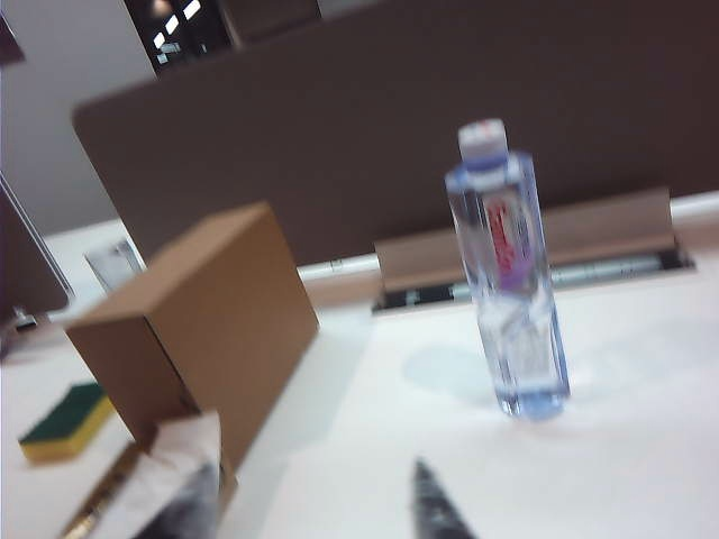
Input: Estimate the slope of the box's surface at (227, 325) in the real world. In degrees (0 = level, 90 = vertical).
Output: 88 degrees
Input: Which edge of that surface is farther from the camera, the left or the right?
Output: Right
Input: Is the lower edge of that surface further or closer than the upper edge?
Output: Closer
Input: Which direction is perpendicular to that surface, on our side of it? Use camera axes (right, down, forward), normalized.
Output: (0.90, -0.15, -0.40)
